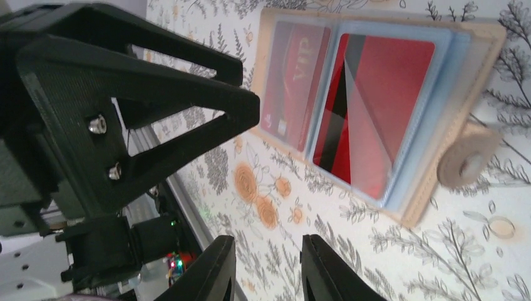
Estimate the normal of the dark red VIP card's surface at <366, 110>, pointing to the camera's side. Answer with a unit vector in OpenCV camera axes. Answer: (-0.79, 0.10, -0.60)
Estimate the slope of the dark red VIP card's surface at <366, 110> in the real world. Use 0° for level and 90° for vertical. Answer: 2°.
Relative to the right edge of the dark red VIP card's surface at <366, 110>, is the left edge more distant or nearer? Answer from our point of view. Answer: More distant.
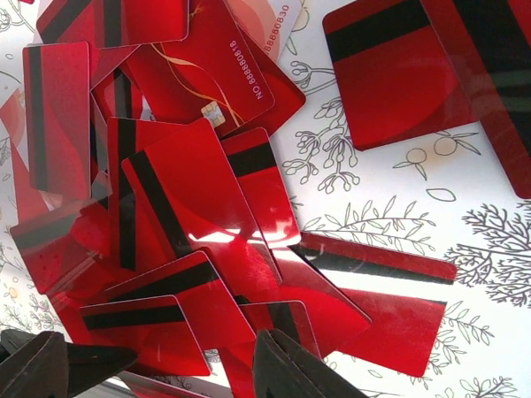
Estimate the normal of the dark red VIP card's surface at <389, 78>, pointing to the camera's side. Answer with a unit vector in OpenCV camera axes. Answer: (-0.28, 0.22, -0.94)
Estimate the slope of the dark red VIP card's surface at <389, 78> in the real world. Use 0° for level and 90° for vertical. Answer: 0°.
